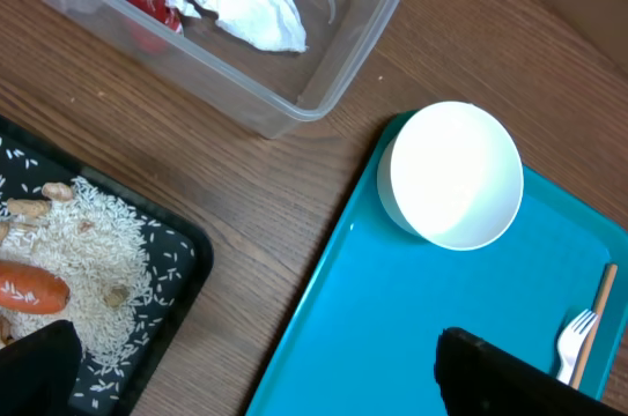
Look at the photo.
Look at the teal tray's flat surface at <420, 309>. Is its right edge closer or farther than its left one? farther
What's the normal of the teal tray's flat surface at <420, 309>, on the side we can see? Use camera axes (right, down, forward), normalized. [0.33, -0.08, -0.94]
